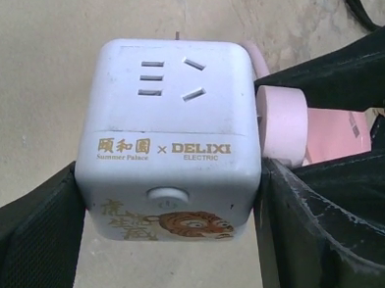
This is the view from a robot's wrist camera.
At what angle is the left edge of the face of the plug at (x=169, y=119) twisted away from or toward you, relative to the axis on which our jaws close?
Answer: Toward me by 2 deg
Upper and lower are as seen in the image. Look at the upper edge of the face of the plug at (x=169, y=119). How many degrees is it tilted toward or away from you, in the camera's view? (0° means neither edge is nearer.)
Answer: Away from me by 33 deg
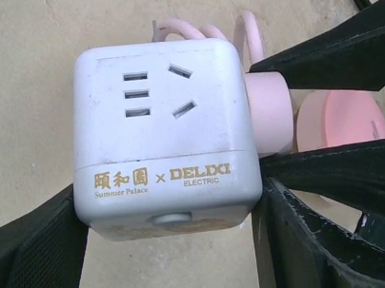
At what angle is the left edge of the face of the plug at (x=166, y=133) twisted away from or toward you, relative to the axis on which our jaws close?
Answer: Toward me by 2 deg
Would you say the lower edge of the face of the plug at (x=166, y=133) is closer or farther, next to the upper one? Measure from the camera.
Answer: Closer
